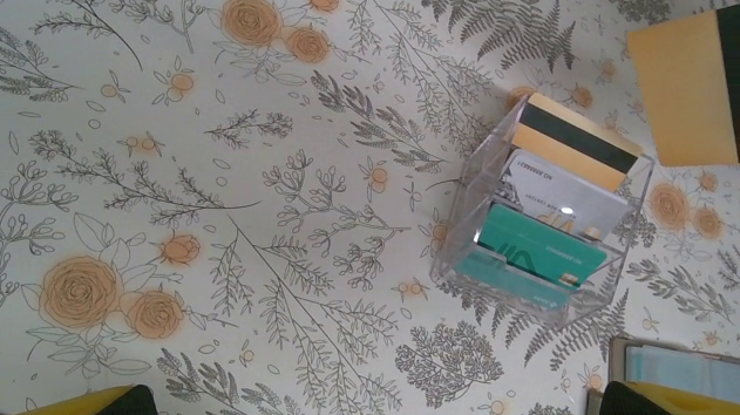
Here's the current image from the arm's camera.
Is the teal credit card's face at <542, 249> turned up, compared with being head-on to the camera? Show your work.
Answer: Normal (right, down, forward): x=-0.05, y=0.51, z=-0.86
Result: no
